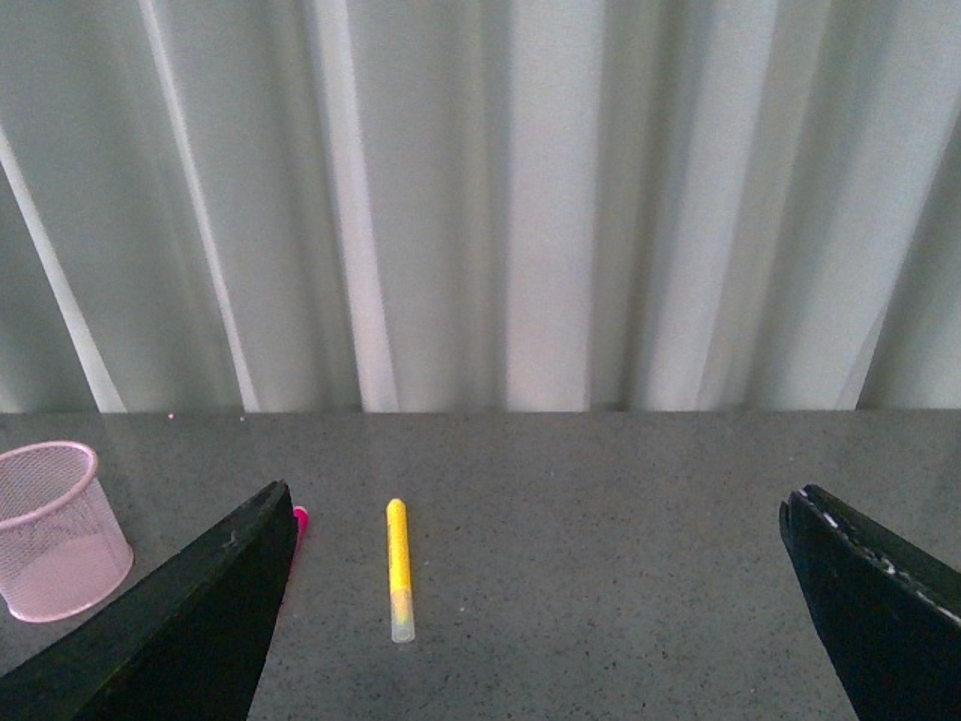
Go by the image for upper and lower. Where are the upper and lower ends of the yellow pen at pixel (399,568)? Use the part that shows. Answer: (395,499) and (404,642)
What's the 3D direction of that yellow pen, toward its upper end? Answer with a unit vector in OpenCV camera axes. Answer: x=-0.16, y=-0.51, z=0.85
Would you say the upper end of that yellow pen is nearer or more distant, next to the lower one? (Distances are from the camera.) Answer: More distant.
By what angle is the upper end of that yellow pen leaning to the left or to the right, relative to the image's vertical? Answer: 4° to the left.
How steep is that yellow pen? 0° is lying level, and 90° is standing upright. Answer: 4°.
